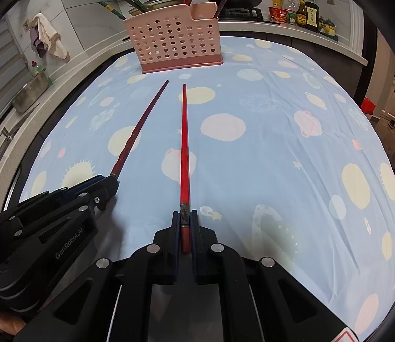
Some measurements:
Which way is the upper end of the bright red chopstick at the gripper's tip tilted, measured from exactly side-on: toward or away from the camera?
away
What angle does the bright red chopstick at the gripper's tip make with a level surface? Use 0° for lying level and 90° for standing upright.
2 degrees
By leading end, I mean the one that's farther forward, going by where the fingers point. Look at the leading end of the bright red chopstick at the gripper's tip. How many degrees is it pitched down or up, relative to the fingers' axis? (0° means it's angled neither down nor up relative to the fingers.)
42 degrees up
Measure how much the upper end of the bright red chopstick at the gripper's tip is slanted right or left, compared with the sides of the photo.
0 degrees
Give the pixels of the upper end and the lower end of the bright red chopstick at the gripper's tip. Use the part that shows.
[184, 84] and [185, 253]
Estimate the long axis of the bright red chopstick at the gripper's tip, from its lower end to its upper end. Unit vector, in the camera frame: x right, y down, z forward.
[-0.05, -0.82, 0.57]
